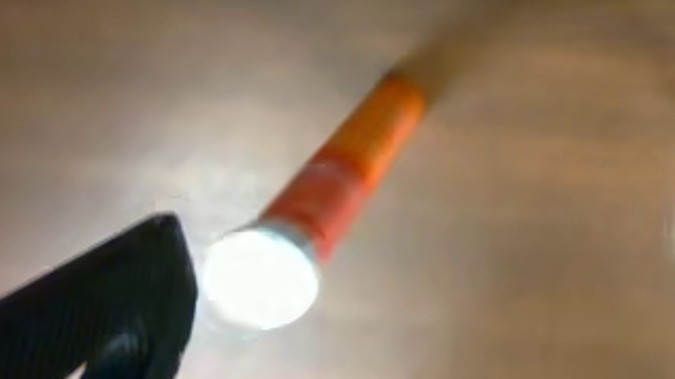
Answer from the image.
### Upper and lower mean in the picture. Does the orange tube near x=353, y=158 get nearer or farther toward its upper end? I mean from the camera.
farther

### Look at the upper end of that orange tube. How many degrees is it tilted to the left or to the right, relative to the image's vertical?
38 degrees right

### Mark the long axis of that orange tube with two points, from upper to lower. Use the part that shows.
x=413, y=82 and x=288, y=241

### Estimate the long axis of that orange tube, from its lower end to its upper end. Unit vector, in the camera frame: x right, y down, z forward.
(0.37, -0.50, 0.79)

